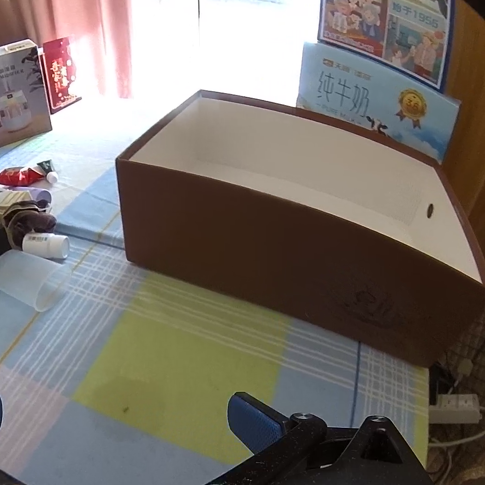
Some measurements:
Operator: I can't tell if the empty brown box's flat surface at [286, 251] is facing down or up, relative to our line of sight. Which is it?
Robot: down
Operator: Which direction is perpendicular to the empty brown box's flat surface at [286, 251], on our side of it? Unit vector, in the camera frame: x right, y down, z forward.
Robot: (-0.25, 0.62, -0.74)
